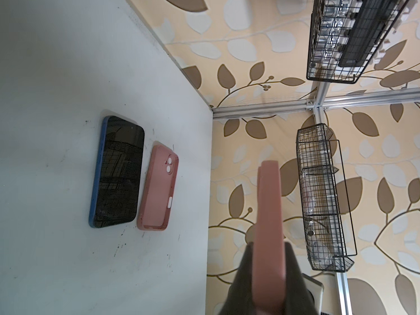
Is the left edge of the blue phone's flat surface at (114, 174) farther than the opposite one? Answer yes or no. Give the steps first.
Normal (right, down, forward): x=0.92, y=-0.06, z=-0.38
Result: no
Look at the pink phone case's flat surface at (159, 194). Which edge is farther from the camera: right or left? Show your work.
Normal (right, down, forward): x=0.92, y=-0.07, z=-0.39
Result: right
